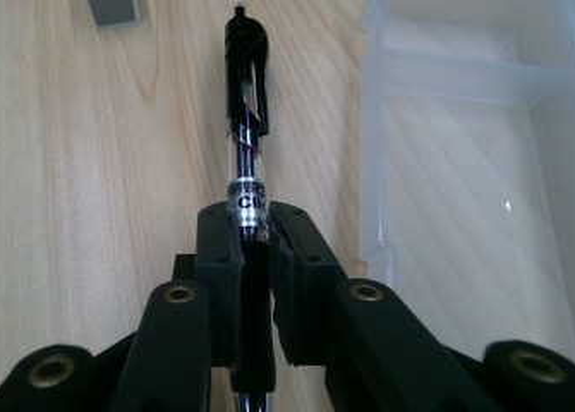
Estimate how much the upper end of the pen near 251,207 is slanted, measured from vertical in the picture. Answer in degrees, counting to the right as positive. -3
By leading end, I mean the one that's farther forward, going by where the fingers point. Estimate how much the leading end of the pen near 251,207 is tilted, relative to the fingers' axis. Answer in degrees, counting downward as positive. -54
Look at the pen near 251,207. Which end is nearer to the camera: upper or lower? Lower
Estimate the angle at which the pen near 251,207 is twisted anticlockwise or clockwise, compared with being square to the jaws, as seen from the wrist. 1° anticlockwise
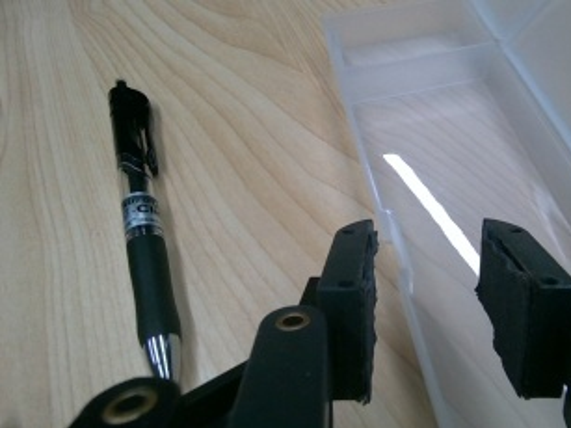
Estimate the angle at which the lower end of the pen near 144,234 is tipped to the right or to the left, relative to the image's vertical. 7° right
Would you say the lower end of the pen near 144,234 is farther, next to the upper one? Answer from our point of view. No
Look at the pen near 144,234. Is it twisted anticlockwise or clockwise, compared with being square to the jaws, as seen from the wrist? Anticlockwise
